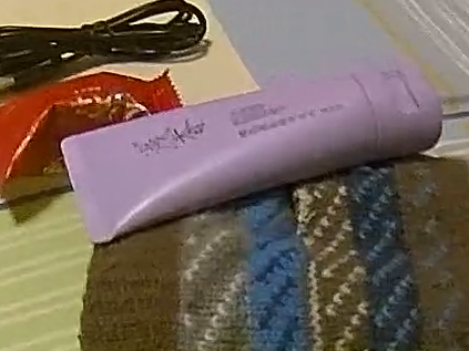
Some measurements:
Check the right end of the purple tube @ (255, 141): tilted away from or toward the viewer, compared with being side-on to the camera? away
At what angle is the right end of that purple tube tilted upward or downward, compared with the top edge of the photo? 15° up
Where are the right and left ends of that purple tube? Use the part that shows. (439, 98) and (75, 198)
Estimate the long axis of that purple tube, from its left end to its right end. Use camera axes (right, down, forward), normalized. (0.95, -0.28, 0.15)
